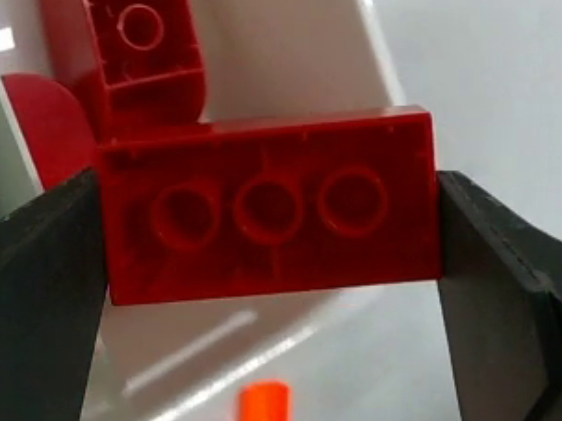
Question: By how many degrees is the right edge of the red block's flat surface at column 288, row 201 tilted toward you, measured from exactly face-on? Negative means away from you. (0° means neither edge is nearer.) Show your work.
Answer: Normal (right, down, forward): (-0.03, 0.15, -0.99)
Result: 1

